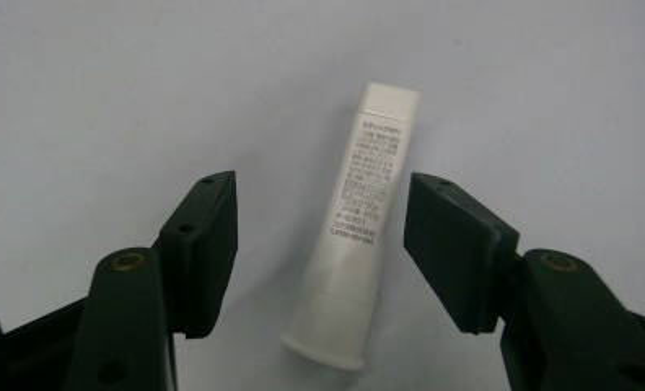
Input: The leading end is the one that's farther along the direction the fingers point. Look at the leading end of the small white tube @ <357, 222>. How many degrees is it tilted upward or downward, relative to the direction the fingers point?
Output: 61° upward.
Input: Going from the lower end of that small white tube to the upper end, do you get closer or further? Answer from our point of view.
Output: Further.
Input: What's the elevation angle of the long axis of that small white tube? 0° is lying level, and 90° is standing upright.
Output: 2°.
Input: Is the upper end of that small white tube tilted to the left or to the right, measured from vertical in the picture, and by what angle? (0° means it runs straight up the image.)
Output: 15° to the right.
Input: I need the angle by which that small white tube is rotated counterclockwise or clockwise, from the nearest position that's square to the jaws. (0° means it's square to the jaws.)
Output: 19° clockwise.
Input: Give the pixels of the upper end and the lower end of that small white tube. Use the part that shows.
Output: <394, 87> and <319, 361>
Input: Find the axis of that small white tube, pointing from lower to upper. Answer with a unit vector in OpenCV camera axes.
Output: [0.28, -0.94, 0.20]
